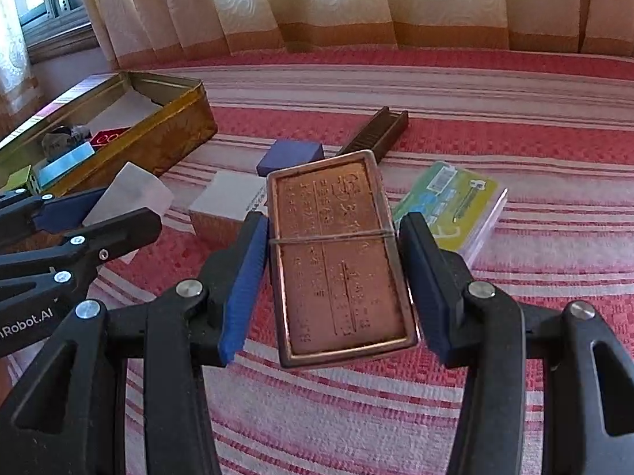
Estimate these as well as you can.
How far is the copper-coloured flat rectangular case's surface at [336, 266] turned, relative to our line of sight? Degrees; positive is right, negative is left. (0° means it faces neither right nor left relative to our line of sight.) -9
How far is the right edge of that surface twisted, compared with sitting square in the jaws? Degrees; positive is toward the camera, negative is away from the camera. 9
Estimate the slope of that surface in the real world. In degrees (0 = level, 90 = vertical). 17 degrees
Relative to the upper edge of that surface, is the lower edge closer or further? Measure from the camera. closer
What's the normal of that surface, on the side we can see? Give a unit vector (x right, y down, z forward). (-0.19, -0.39, -0.90)
